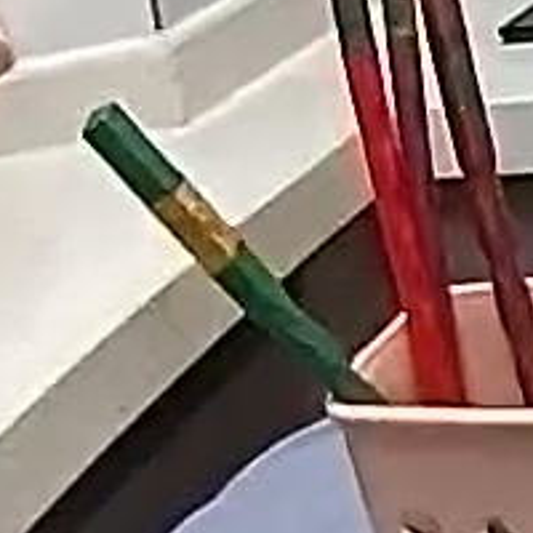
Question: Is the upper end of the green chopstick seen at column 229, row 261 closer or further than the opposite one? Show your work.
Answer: Ends: upper column 91, row 113; lower column 371, row 409
Axis, lower to upper (right, down, forward): [-0.66, -0.67, -0.33]
Result: Closer

